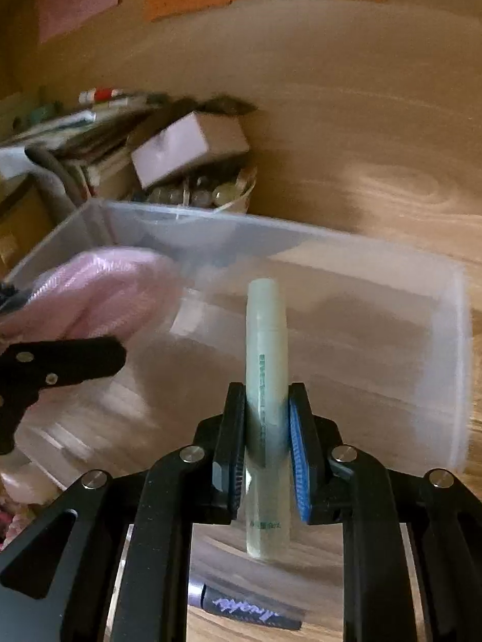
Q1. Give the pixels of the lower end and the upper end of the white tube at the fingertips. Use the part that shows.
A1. [267, 559] and [266, 278]

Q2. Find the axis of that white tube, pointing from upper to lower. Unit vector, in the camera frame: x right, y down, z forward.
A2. (-0.02, 0.93, -0.35)

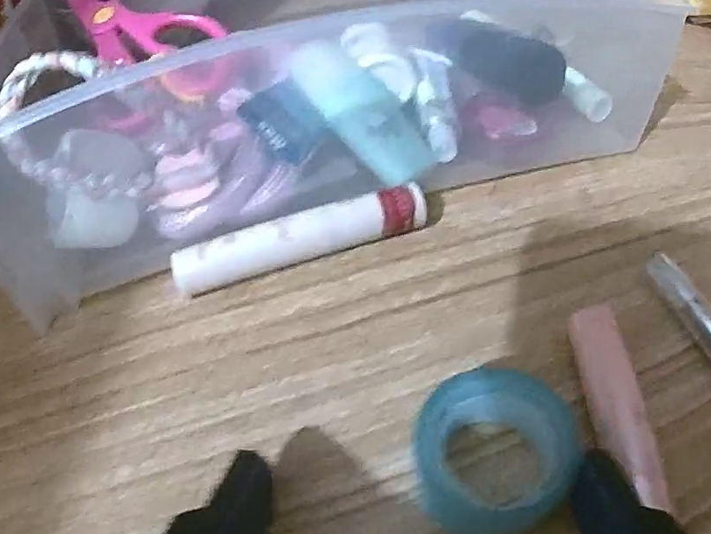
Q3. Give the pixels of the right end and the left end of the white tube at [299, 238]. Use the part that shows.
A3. [428, 201] and [172, 279]

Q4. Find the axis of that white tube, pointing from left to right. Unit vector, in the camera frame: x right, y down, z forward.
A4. (0.95, -0.29, 0.15)

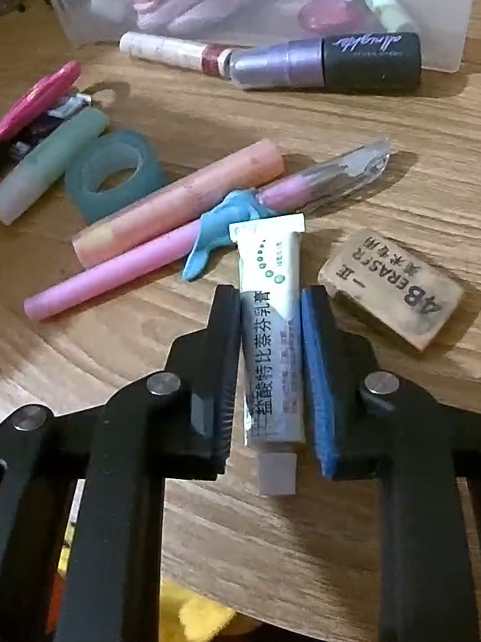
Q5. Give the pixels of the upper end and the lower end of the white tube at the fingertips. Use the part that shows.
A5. [268, 215] and [276, 495]

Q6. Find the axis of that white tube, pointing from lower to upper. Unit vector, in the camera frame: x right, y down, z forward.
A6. (0.00, -0.96, 0.29)

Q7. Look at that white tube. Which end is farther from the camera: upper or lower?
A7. The upper end.

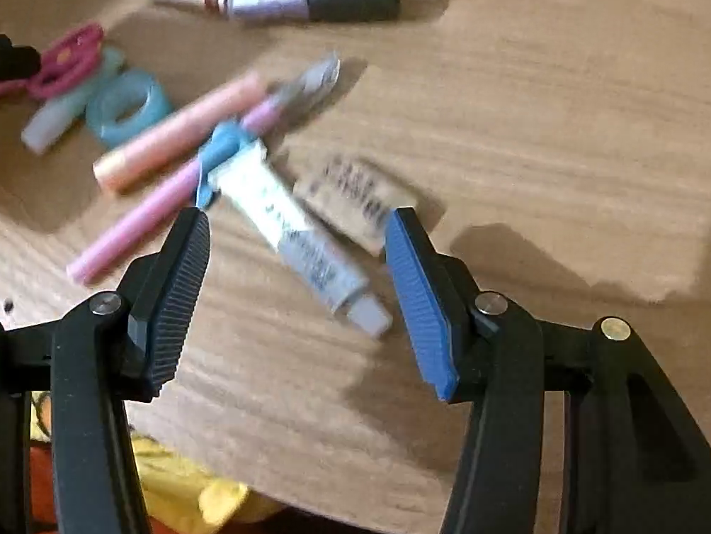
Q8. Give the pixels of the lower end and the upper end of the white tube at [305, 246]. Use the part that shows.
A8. [384, 332] and [229, 157]

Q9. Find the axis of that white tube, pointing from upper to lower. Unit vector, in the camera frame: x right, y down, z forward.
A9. (0.64, 0.68, -0.34)

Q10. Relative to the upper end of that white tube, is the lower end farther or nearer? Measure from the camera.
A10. Nearer.

